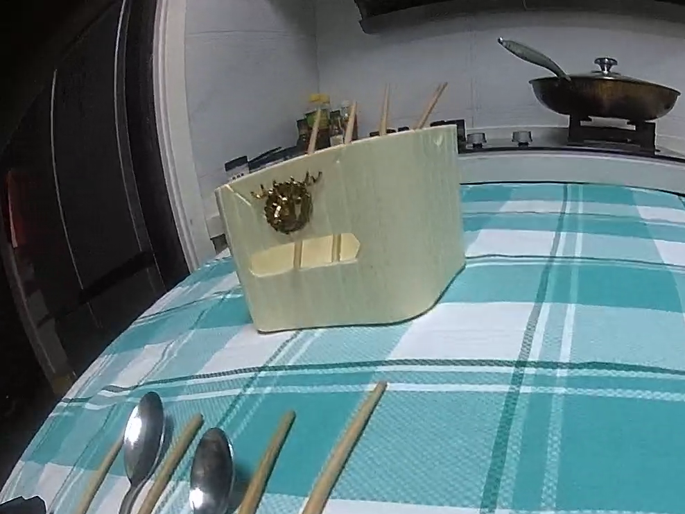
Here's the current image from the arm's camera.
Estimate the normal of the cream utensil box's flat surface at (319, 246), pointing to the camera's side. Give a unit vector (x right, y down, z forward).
[-0.47, 0.36, -0.81]
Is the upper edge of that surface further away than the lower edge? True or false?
false
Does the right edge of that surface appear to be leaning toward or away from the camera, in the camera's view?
toward the camera
